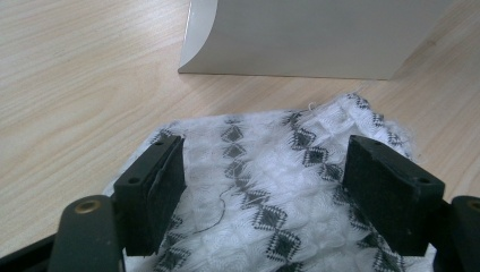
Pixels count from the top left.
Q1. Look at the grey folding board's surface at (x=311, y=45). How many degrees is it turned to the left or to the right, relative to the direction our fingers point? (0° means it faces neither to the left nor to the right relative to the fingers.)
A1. left by 2 degrees

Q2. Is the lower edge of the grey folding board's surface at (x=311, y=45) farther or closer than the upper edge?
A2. farther

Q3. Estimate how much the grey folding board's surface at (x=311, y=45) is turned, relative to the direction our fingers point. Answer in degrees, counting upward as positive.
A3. -42

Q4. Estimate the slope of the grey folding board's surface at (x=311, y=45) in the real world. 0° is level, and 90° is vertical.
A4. 87 degrees

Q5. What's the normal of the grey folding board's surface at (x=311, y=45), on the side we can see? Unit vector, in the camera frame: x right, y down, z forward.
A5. (-0.03, 0.86, -0.51)

